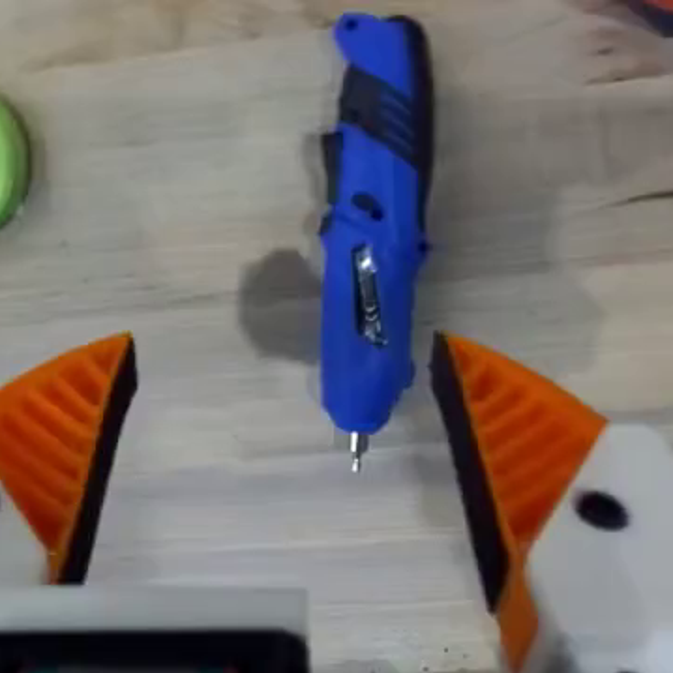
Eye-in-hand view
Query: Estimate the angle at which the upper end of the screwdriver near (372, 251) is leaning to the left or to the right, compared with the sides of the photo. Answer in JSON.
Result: {"direction": "right", "degrees": 5}
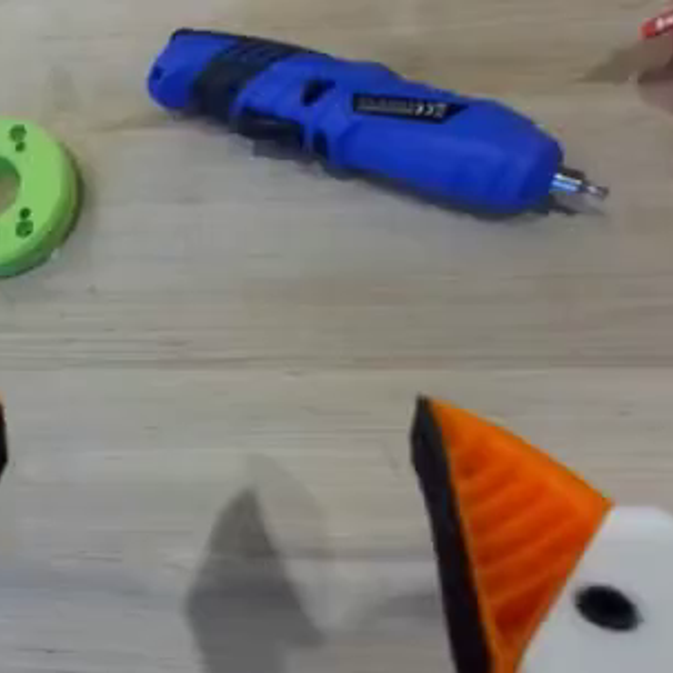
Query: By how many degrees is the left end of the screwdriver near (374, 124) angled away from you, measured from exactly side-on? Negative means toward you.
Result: 14
